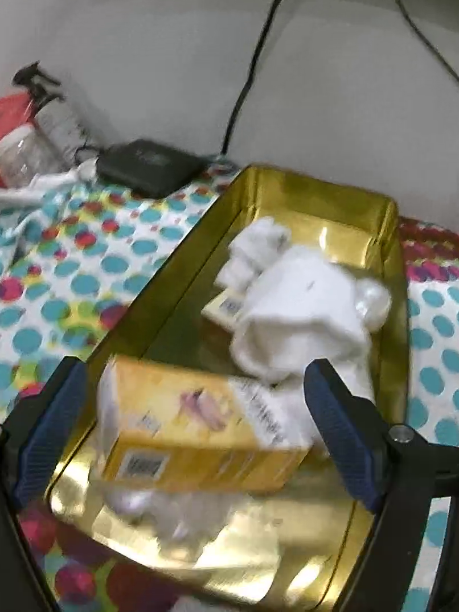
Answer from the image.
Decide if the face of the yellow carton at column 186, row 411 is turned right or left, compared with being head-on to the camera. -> Right
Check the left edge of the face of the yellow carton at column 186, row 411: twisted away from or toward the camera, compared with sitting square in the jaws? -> Toward the camera
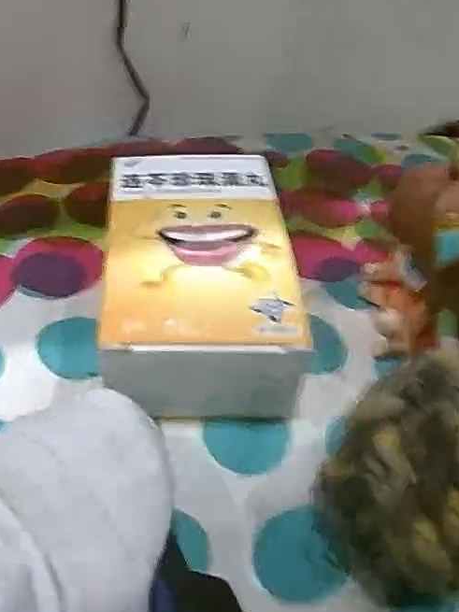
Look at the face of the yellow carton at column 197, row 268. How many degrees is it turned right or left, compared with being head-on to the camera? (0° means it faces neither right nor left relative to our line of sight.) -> 2 deg right
